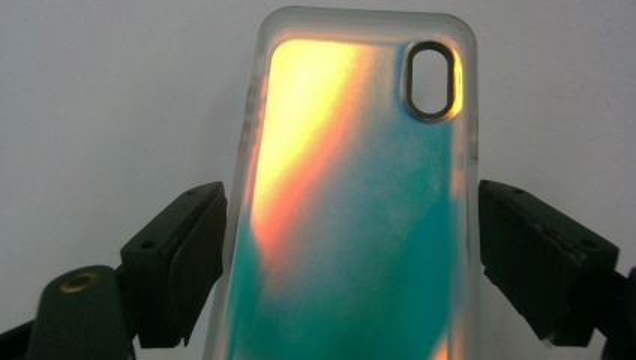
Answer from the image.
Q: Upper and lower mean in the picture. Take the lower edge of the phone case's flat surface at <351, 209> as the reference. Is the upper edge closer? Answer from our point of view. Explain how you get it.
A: Normal (right, down, forward): (-0.04, -0.25, -0.97)
Result: nope
